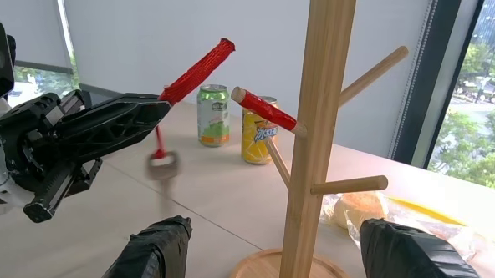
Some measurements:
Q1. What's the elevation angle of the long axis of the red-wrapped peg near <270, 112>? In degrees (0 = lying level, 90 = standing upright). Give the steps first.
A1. Ends: right <307, 133>; left <232, 91>
Axis, left to right (right, down, forward): [0.65, 0.27, 0.70]
Up: [0.03, -0.94, -0.35]
Result: 29°

